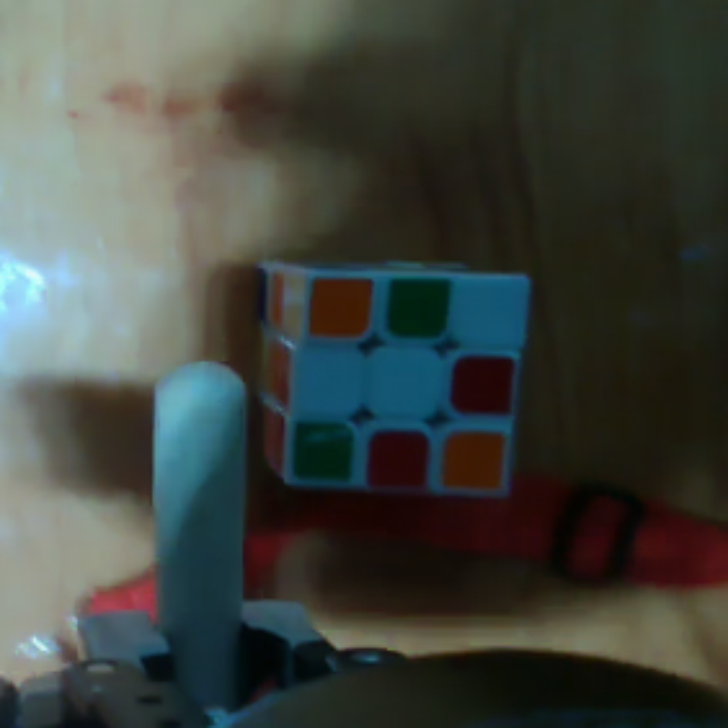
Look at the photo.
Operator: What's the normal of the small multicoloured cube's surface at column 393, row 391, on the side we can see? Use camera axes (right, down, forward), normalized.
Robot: x=0.24, y=0.15, z=-0.96
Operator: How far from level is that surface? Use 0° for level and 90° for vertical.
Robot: 1 degree.
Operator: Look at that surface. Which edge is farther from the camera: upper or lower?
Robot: Lower.
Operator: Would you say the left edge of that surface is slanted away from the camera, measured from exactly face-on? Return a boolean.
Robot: False
